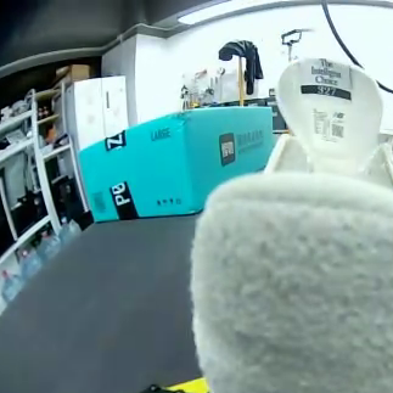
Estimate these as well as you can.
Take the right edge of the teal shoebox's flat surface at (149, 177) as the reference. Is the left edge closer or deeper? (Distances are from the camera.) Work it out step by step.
Normal (right, down, forward): (-0.50, 0.35, -0.79)
Result: deeper
